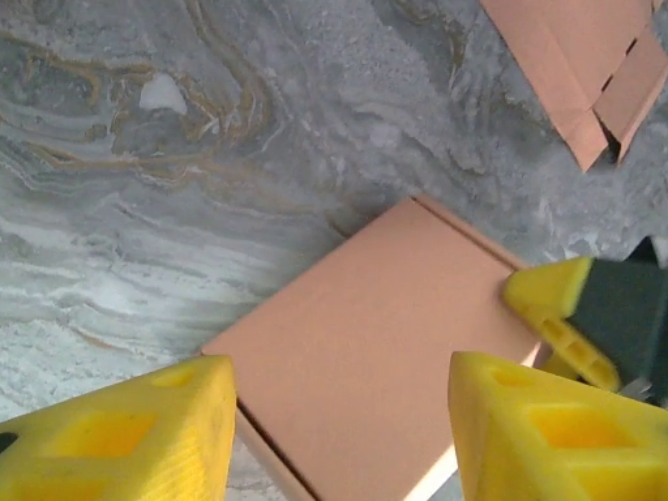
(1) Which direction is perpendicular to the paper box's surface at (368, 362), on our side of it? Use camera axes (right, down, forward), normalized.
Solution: [-0.08, -0.63, -0.77]
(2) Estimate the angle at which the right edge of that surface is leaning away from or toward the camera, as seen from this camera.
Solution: toward by 2°
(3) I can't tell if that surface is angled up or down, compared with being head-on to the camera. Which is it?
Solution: up
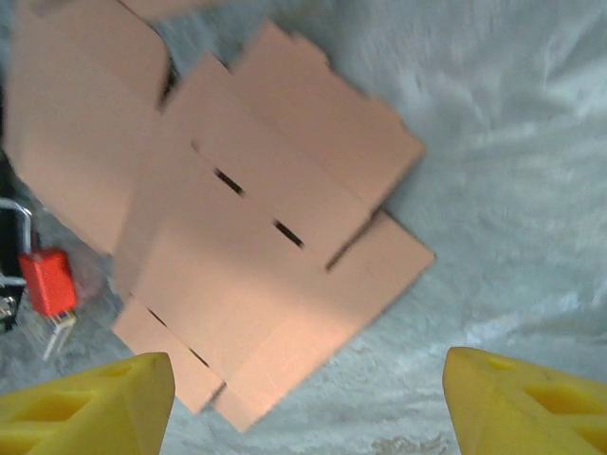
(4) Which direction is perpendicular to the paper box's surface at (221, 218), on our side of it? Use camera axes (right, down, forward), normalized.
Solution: [-0.46, 0.30, -0.83]
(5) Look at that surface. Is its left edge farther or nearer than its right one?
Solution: farther
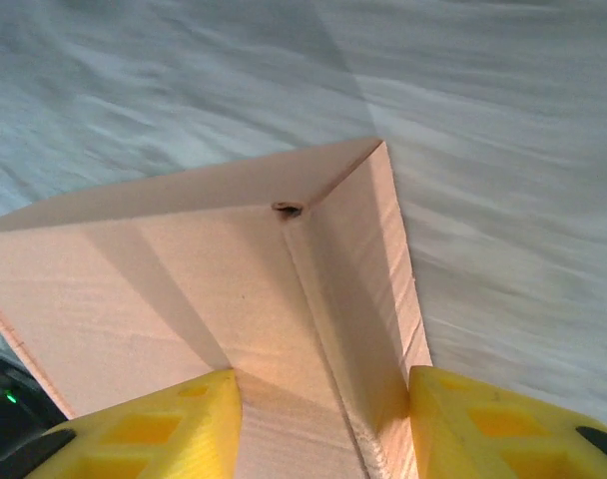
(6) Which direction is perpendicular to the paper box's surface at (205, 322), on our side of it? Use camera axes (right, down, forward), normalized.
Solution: [-0.46, 0.44, -0.77]
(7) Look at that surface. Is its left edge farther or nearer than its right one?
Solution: farther
